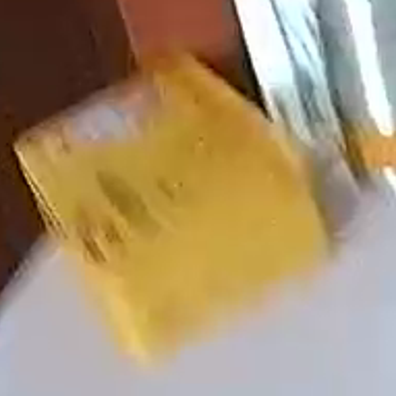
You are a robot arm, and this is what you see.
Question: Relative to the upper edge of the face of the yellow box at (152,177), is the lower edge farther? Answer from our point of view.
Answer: no

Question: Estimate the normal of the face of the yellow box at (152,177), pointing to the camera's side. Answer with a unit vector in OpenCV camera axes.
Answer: x=-0.32, y=-0.83, z=-0.46

